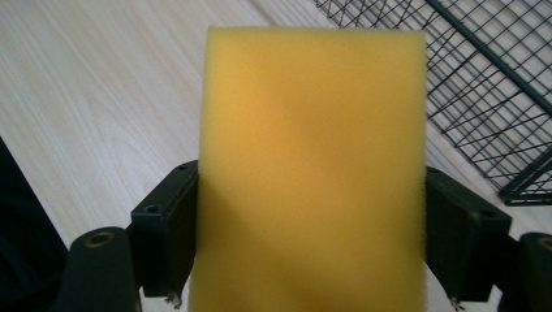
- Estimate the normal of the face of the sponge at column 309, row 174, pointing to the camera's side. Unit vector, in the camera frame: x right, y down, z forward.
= [-0.03, -0.04, -1.00]
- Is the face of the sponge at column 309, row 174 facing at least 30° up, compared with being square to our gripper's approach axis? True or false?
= false
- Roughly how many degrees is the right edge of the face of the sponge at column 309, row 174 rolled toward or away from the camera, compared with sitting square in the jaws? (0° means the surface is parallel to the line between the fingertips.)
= toward the camera by 2°
